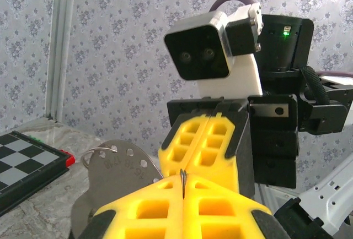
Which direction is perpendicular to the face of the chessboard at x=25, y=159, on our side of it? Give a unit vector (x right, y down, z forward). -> [0.25, -0.90, -0.36]
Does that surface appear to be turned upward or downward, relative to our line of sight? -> Upward.
